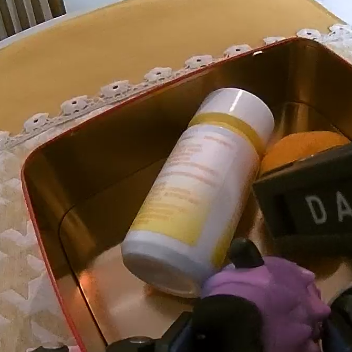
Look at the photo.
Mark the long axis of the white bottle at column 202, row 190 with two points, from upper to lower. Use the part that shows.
column 245, row 90 and column 162, row 290
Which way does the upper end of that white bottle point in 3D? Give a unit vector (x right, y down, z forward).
[0.36, -0.76, 0.54]
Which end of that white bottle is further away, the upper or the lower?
Upper.
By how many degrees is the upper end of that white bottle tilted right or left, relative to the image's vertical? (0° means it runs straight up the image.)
Right by 22 degrees.
